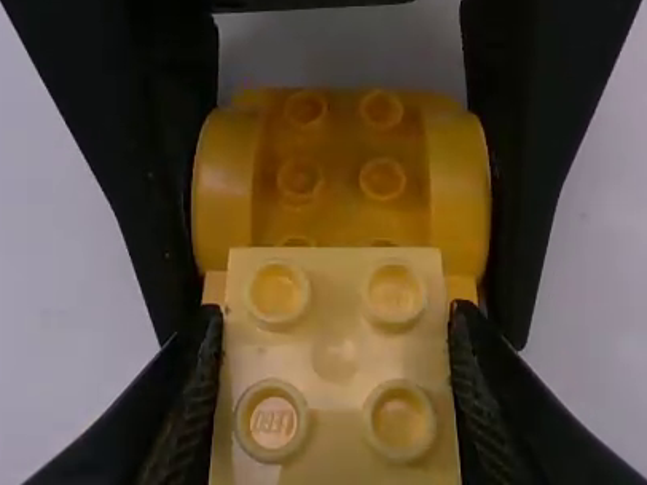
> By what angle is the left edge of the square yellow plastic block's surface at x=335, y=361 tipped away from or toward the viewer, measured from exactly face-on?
1° away
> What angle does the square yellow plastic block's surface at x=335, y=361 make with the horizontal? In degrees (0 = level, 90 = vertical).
2°
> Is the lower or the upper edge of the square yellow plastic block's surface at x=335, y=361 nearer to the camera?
lower
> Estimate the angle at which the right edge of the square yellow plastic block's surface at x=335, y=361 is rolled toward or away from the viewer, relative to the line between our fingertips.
0°
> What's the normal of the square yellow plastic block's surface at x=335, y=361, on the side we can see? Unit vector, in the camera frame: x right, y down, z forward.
(-0.03, -0.34, -0.94)
